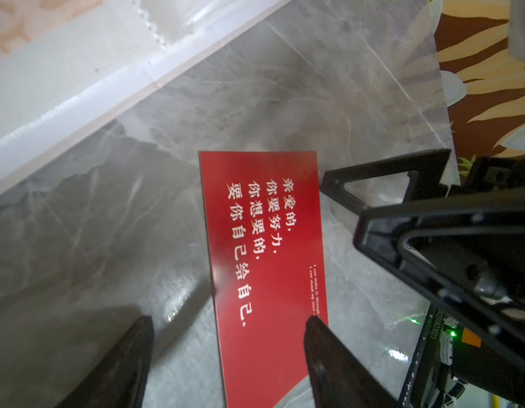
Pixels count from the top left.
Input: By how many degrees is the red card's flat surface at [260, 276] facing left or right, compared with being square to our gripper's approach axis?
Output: 38 degrees right
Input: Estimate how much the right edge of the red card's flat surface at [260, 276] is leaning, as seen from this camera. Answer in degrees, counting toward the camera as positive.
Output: -43
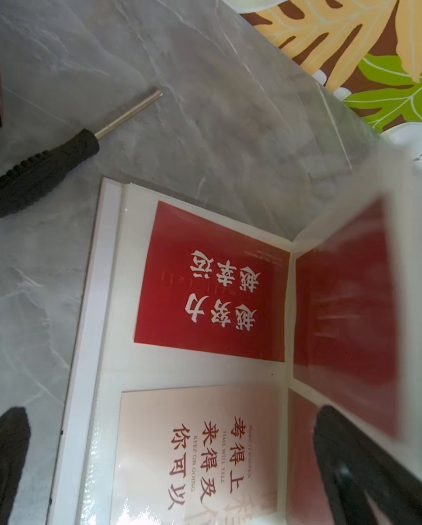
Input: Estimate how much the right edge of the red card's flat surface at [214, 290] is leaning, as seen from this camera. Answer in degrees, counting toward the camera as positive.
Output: -38
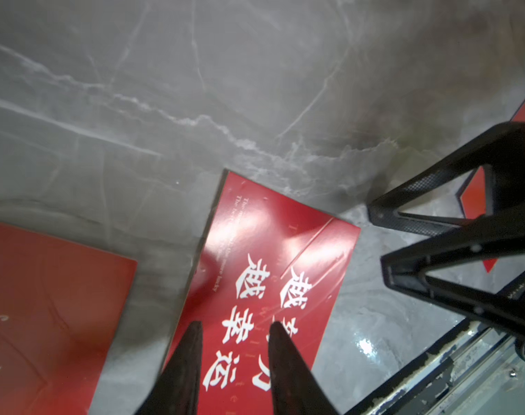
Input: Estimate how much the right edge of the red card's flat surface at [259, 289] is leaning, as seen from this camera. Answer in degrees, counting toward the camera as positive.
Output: -28
